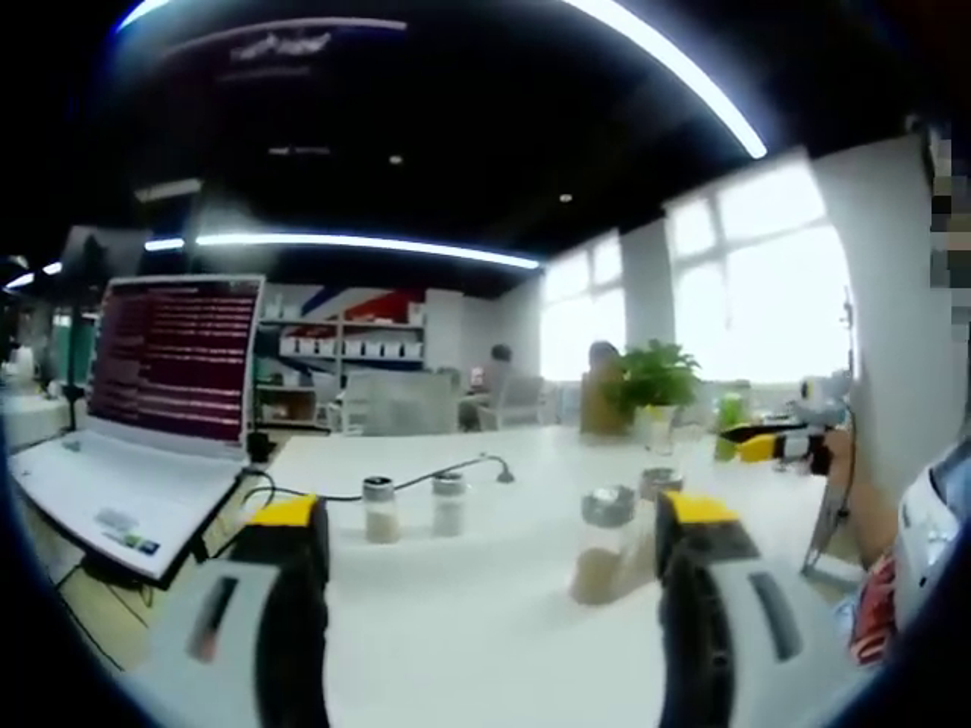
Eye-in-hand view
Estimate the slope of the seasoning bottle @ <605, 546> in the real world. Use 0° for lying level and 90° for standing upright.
88 deg
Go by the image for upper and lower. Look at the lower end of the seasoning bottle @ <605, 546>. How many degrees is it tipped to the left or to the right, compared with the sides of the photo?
to the left by 9 deg
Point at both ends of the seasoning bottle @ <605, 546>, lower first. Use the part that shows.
<594, 604> and <613, 486>
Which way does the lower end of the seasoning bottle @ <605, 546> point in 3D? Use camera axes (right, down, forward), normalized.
x=0.00, y=1.00, z=-0.01
